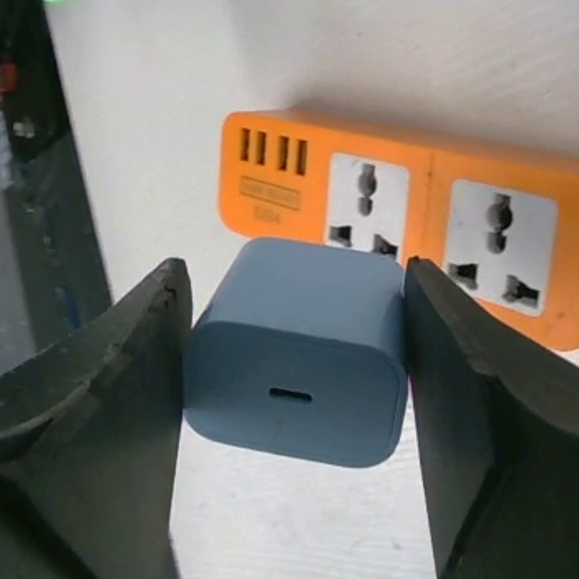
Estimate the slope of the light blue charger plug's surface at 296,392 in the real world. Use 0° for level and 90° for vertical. 39 deg
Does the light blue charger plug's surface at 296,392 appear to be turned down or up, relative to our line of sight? down
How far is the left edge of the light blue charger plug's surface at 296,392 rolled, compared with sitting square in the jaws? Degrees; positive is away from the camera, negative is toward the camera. 6
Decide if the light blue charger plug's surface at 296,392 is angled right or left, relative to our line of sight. left
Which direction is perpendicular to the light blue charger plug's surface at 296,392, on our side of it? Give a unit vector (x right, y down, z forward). [-0.14, 0.38, -0.91]
